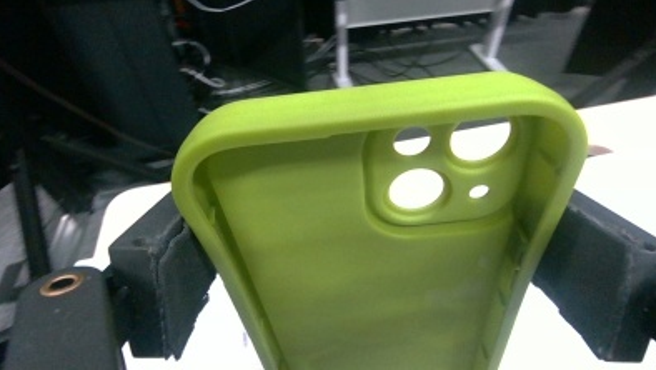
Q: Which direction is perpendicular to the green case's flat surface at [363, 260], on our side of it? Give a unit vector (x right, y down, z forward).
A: x=0.01, y=0.60, z=-0.80
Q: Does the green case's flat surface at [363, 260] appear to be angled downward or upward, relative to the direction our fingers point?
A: down
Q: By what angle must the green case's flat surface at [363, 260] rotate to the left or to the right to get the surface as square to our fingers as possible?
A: turn it left by 2 degrees
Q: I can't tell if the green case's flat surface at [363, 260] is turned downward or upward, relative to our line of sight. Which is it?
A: down
